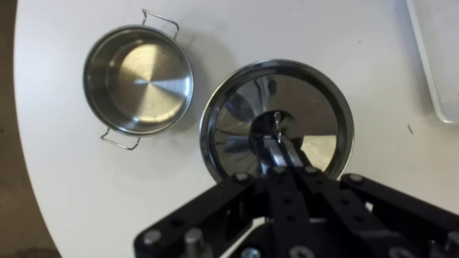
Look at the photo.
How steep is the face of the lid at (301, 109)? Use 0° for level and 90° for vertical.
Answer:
7 degrees.
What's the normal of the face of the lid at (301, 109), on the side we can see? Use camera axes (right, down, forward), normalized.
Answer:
[-0.08, 0.09, -0.99]
